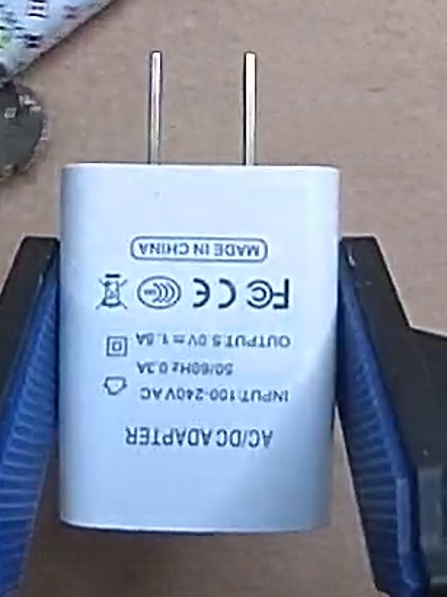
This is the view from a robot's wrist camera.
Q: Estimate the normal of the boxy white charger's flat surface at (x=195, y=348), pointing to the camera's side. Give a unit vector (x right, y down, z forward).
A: [-0.01, 0.01, -1.00]
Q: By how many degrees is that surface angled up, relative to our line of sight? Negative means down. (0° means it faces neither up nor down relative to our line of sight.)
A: -4
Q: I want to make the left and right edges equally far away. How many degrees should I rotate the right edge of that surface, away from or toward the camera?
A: Turn it away from the camera by 2 degrees.
